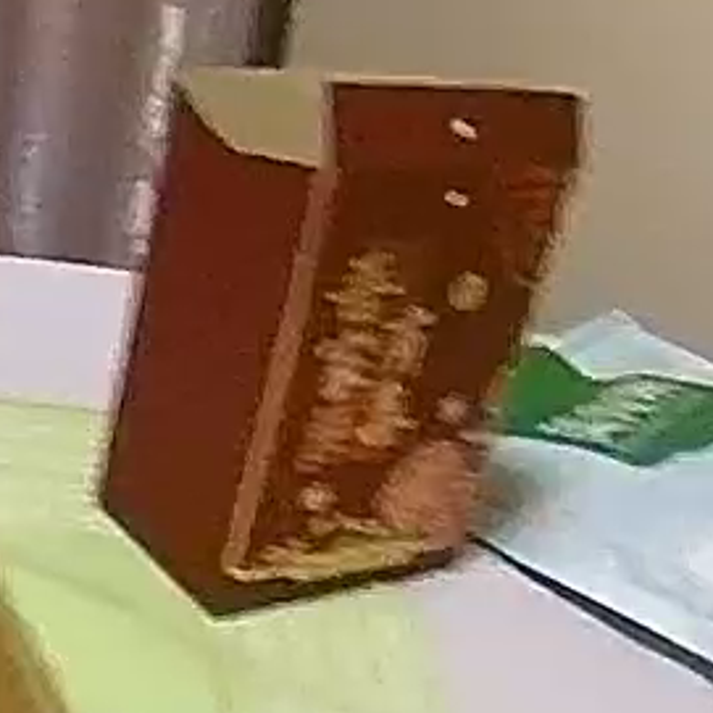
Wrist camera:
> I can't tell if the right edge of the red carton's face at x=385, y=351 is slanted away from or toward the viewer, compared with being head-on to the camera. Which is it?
Away.
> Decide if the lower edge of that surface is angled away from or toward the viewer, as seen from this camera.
Away.
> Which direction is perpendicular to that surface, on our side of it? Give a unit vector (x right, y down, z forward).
[0.62, 0.46, -0.63]
